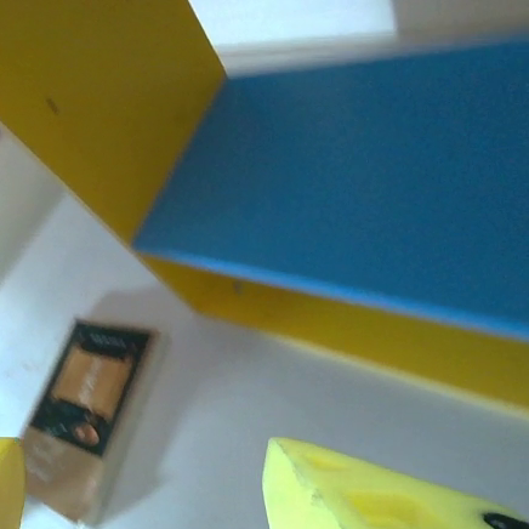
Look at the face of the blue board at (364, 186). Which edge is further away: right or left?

The left edge.

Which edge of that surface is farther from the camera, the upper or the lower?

The upper edge.

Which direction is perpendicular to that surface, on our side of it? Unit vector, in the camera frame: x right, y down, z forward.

x=-0.36, y=-0.51, z=-0.78

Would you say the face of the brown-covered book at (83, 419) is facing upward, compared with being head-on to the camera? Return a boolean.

True

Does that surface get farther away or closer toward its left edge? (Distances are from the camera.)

Farther away.

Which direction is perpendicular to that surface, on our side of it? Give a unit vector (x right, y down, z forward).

x=-0.39, y=-0.52, z=-0.76

